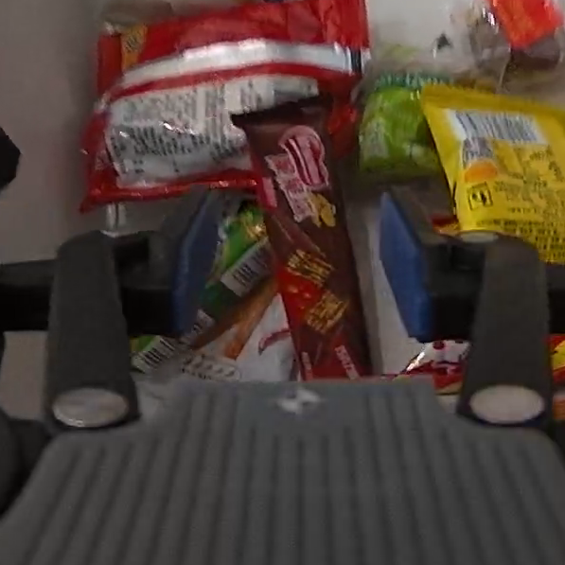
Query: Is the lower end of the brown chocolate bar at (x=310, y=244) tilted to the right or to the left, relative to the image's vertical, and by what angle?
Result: Right by 11°
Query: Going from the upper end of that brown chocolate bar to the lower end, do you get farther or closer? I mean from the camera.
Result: Farther
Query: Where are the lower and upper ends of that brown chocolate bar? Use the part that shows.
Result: (x=336, y=382) and (x=284, y=105)
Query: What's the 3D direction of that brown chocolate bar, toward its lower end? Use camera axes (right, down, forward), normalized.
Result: x=0.18, y=0.96, z=0.20
